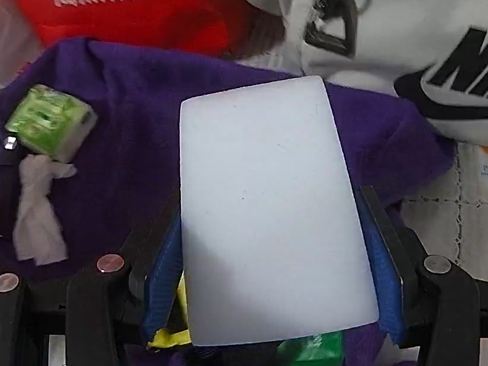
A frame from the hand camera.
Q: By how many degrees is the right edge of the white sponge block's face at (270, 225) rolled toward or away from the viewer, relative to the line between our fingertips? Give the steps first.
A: Normal (right, down, forward): x=-0.17, y=-0.38, z=-0.91
Line between the fingertips: x=1.00, y=0.01, z=-0.08
Result: toward by 6 degrees
